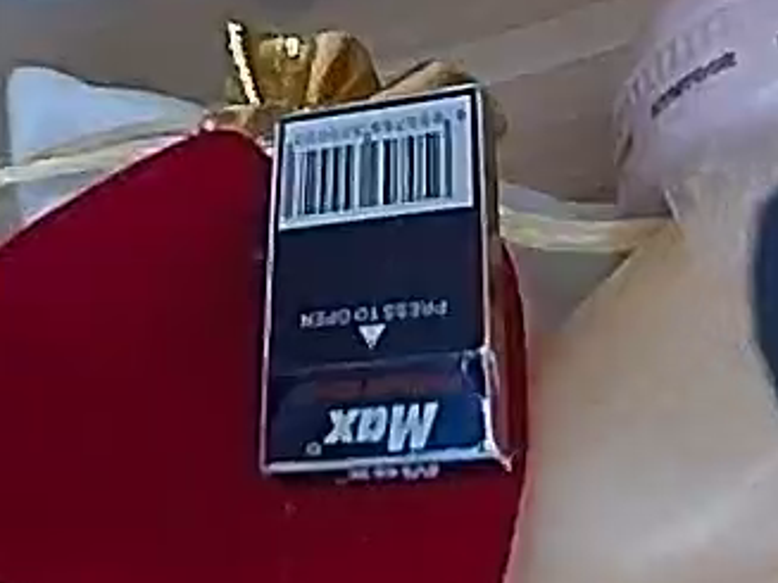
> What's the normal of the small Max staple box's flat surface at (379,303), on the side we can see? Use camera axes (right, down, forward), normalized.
[-0.29, -0.34, -0.89]
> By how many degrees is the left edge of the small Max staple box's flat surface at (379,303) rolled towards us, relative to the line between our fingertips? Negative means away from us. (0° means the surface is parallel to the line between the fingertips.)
-19
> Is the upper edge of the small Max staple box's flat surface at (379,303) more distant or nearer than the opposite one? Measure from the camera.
More distant
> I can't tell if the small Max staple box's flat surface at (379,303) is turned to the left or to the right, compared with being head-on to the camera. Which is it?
Left
